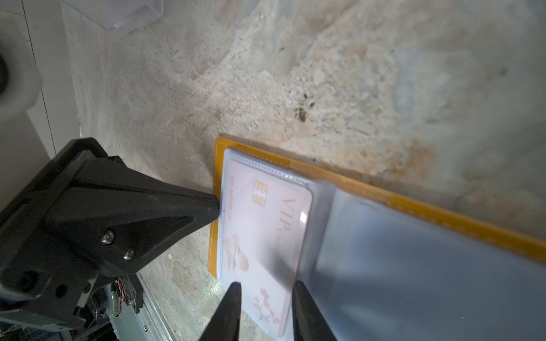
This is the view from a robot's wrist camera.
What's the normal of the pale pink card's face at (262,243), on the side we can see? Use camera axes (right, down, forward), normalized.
[-0.59, 0.13, -0.79]
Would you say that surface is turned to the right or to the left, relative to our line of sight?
Left
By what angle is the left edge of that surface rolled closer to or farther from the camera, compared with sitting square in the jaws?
Farther by 40 degrees
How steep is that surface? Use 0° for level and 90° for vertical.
1 degree
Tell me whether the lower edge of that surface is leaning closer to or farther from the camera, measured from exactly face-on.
Farther
